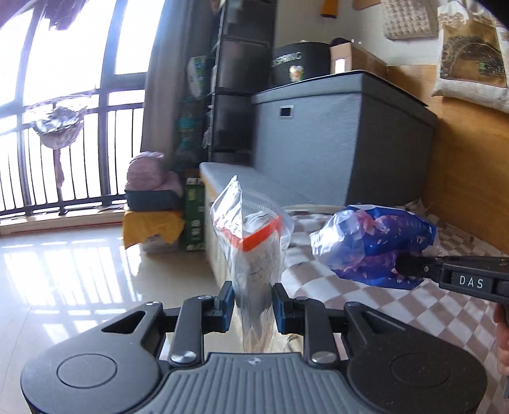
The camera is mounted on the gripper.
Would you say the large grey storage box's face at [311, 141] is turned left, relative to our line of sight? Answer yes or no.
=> Yes
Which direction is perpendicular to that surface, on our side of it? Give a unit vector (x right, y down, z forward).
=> x=-0.94, y=0.04, z=-0.35
